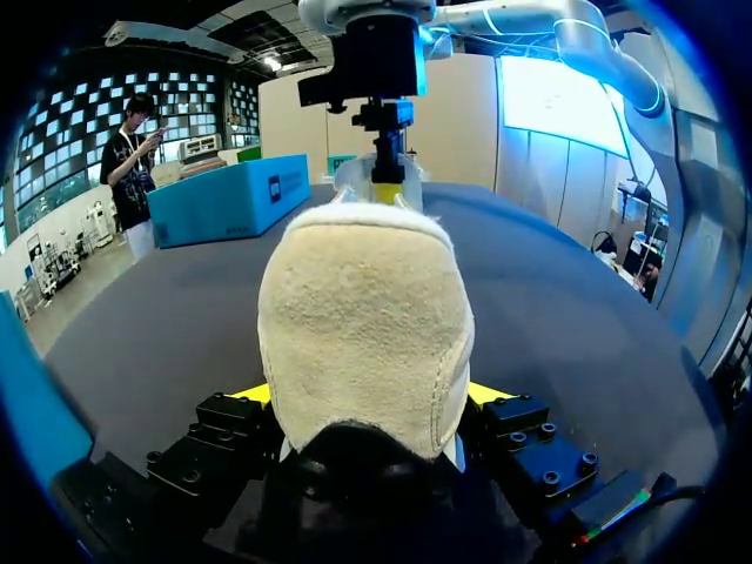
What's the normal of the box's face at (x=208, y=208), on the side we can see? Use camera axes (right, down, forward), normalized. x=-0.01, y=0.53, z=-0.85
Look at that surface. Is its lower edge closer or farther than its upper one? farther
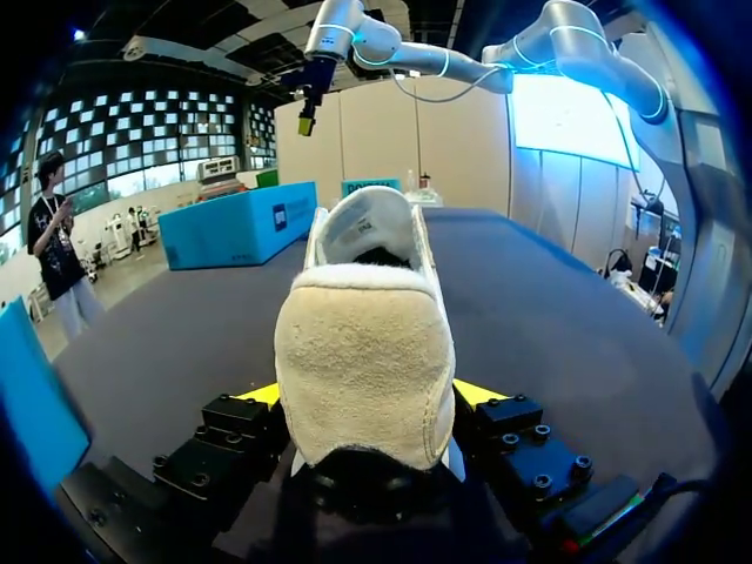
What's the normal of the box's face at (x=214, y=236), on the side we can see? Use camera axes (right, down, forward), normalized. x=-0.08, y=0.44, z=-0.89
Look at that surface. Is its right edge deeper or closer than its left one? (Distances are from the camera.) closer
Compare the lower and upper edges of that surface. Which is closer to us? upper
